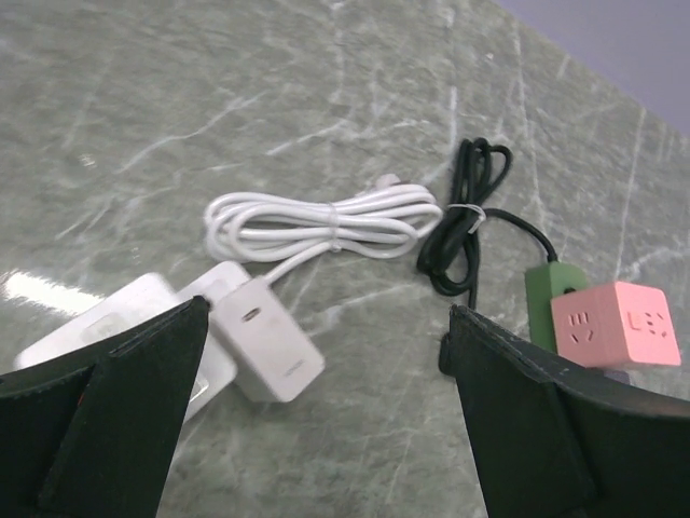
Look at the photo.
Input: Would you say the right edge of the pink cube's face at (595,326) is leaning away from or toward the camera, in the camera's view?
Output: toward
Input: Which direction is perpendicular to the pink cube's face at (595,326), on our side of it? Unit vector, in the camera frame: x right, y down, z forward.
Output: x=-0.91, y=-0.16, z=-0.38
